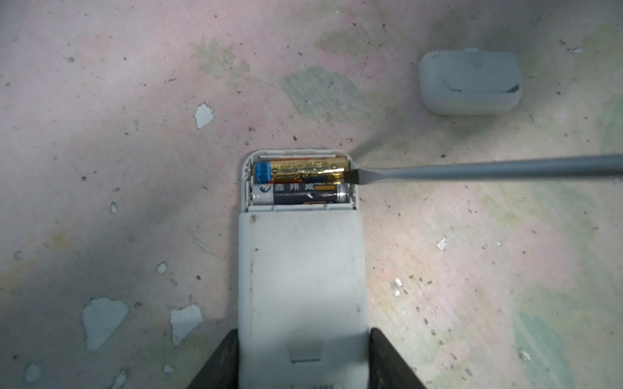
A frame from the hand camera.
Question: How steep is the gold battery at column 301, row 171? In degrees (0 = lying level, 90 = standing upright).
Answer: 0°

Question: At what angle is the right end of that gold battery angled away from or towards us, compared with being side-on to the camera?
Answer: away from us by 4°

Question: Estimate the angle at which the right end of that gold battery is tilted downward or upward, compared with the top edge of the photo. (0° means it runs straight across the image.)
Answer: upward by 1°

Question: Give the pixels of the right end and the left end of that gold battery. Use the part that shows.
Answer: column 348, row 170 and column 254, row 171

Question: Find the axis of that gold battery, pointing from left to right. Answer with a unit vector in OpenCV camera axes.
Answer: x=0.99, y=-0.02, z=0.11

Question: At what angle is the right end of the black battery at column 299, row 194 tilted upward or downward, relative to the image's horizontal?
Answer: upward by 2°

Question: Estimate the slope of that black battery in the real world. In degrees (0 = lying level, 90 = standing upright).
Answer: 2°

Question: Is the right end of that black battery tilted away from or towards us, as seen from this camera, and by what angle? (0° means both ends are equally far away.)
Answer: away from us by 1°

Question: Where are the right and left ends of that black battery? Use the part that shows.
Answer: column 346, row 192 and column 251, row 195

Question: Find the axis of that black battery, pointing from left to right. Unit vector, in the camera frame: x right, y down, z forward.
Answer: x=1.00, y=-0.03, z=0.07

